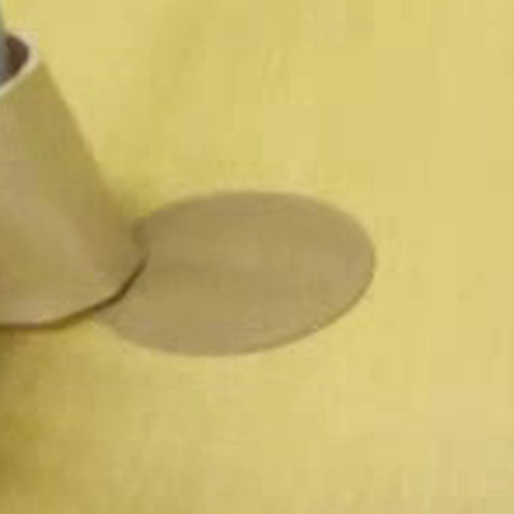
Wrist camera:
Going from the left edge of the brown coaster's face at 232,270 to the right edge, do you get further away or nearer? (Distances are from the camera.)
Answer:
nearer
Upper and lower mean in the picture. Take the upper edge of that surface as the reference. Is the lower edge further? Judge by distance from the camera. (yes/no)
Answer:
no
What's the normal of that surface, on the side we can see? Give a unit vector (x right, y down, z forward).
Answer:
x=-0.22, y=-0.65, z=-0.73
